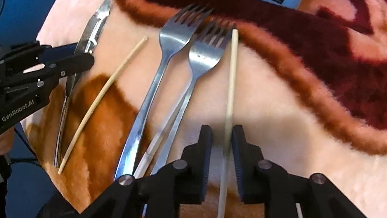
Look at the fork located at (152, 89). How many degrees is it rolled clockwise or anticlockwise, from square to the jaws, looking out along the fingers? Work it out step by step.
Ends: upper (195, 0); lower (122, 182)
Axis, lower to upper (right, down, forward): (0.39, -0.91, -0.12)
Fingers: (0.14, -0.38, 0.91)
Result: Clockwise by 24 degrees.
